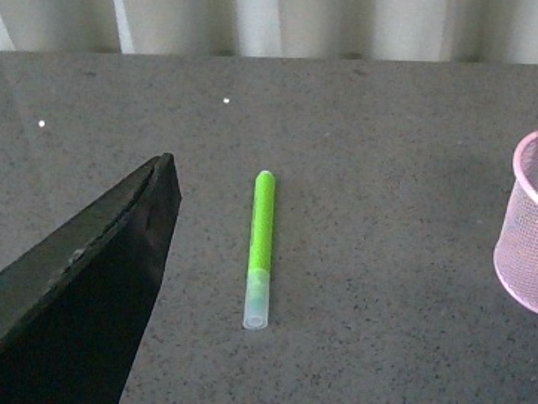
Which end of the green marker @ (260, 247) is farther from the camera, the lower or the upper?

Upper

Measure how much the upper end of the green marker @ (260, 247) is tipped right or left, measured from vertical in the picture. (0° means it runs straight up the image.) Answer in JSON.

{"direction": "right", "degrees": 4}

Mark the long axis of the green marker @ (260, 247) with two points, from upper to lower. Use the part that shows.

(266, 171) and (255, 329)

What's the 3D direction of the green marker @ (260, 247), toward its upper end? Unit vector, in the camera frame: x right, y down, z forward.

x=0.03, y=-0.71, z=0.70

